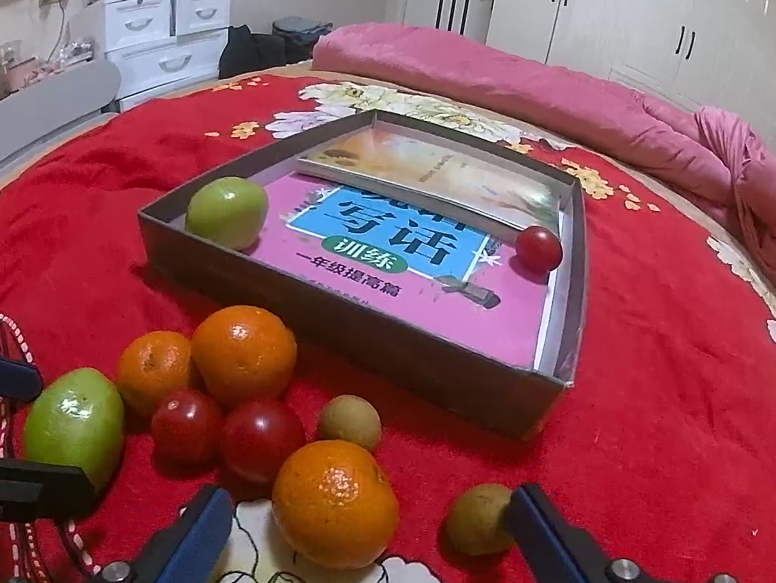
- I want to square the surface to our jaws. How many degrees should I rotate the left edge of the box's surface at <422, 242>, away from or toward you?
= Turn it away from me by 7 deg.
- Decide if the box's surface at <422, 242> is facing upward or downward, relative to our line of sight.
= Up.
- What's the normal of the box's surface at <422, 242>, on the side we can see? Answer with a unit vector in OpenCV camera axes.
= (0.15, -0.74, -0.65)
